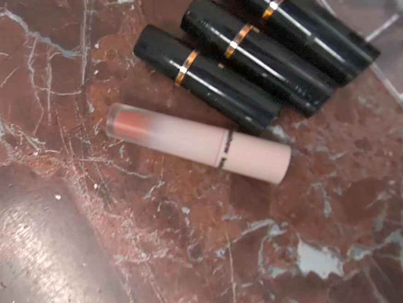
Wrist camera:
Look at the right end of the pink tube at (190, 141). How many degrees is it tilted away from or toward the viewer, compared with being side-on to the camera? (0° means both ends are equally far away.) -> toward the viewer by 4 degrees
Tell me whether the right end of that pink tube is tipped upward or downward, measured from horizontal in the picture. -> downward
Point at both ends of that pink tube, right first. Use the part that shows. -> (287, 168) and (108, 118)
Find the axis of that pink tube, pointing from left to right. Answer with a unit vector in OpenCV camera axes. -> x=0.96, y=0.27, z=-0.02
